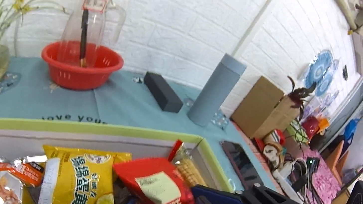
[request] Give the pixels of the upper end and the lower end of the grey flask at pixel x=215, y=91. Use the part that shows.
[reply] x=236, y=58 and x=194, y=123
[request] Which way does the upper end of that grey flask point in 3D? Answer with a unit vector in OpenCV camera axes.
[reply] x=0.46, y=-0.81, z=-0.37
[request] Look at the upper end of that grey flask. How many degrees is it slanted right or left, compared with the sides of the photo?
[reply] Right by 33 degrees.
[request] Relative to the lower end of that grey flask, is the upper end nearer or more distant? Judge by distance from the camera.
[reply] Nearer.
